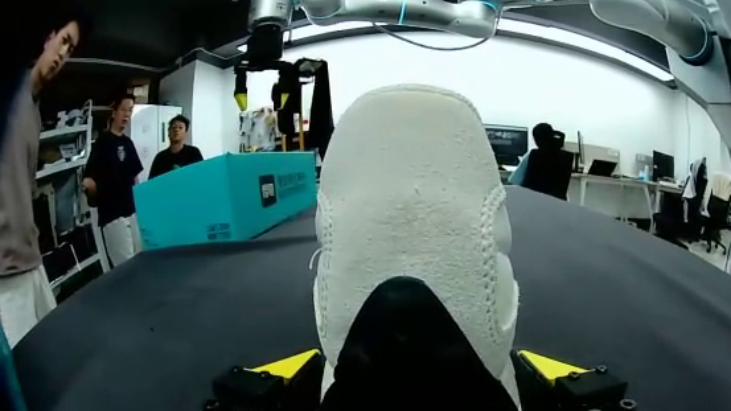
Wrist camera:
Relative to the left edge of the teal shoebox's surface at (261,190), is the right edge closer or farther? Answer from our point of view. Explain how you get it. Normal (right, down, forward): [0.98, -0.08, -0.21]
Result: Farther.
